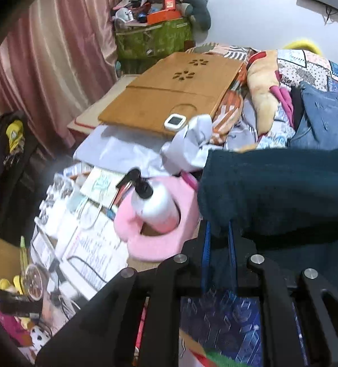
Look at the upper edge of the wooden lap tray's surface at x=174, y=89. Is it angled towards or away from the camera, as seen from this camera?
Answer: Away
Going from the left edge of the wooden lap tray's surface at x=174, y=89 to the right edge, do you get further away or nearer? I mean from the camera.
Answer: Nearer
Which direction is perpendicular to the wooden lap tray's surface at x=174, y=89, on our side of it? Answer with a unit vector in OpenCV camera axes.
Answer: x=-0.18, y=-0.46, z=-0.87
